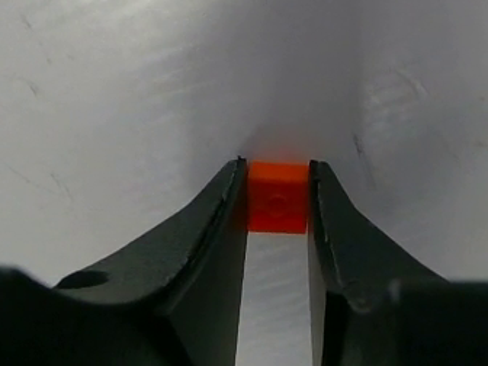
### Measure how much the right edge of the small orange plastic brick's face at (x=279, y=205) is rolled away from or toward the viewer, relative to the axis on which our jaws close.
away by 5°

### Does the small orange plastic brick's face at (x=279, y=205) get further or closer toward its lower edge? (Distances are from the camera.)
further

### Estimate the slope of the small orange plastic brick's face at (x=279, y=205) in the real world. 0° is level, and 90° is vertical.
4°

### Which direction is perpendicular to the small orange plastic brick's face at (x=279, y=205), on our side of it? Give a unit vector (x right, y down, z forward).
[-0.01, 0.46, -0.89]

